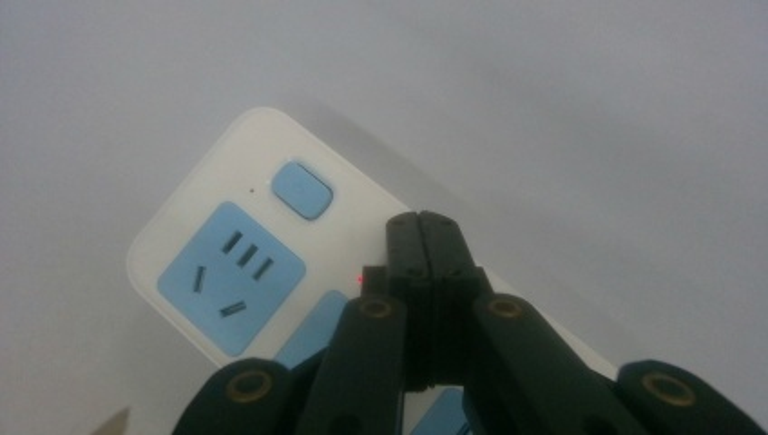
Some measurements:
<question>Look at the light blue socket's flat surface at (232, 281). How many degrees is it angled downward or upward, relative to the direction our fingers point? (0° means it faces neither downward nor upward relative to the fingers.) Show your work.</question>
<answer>Normal (right, down, forward): [-0.07, -0.14, -0.99]
Fingers: [-0.01, -0.31, 0.95]
Result: 26° up</answer>
